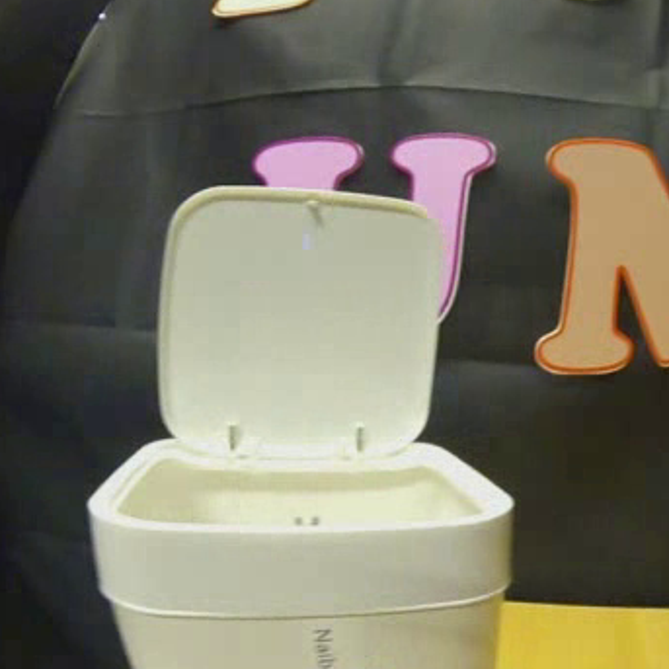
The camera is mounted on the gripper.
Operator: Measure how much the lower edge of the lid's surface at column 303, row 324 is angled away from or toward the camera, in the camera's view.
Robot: 2° away from the camera
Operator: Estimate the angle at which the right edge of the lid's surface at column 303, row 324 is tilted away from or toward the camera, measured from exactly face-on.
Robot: 3° away from the camera
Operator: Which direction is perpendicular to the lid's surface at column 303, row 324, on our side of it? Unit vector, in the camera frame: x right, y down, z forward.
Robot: x=0.10, y=0.05, z=-0.99
